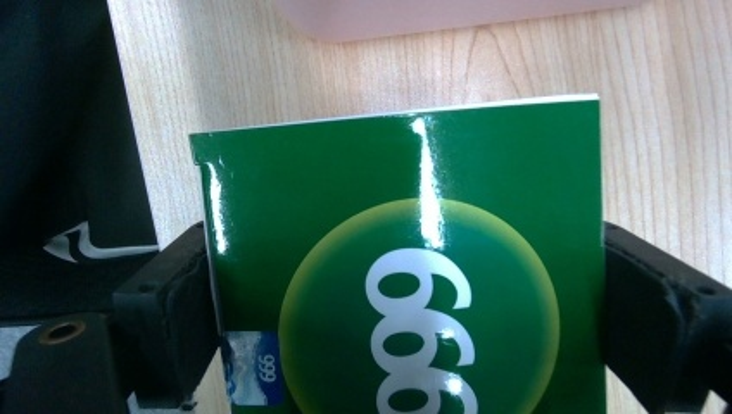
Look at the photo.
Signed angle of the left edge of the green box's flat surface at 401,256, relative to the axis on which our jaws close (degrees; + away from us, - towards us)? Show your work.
Normal (right, down, forward): [-0.04, 0.13, -0.99]
Line between the fingertips: [1.00, 0.01, 0.01]
Result: 3
